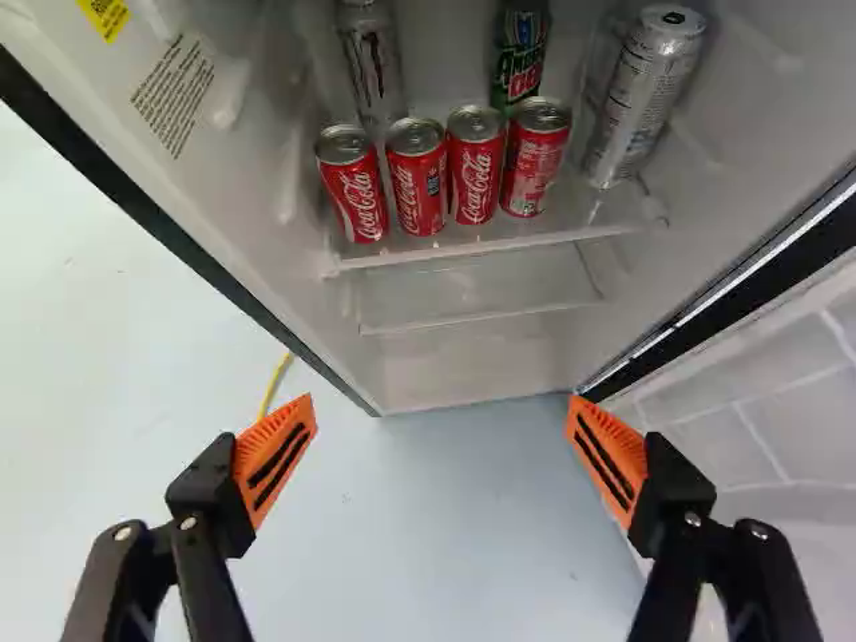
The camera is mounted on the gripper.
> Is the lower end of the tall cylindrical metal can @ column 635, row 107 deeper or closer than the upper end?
deeper
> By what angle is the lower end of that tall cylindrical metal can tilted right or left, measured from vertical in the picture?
25 degrees left
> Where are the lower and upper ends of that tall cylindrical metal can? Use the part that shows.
column 597, row 187 and column 681, row 5
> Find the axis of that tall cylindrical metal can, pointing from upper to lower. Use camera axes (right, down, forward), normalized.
[0.06, 0.49, 0.87]
